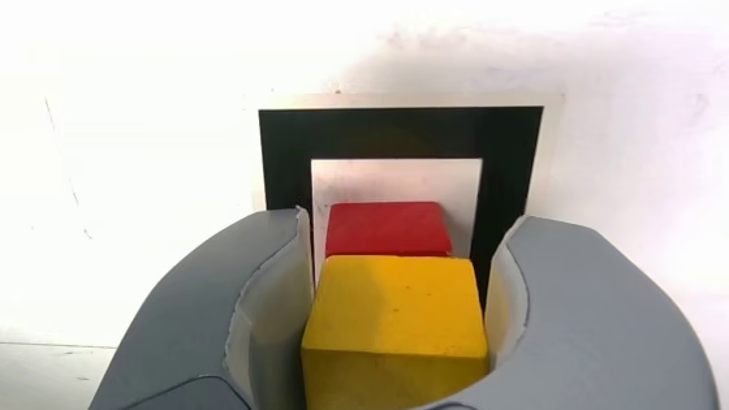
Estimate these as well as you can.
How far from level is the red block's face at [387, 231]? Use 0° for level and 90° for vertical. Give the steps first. Normal (right, down, forward): [-0.03, -0.92, -0.39]
Up: [0.00, 0.39, -0.92]
Result: 90°
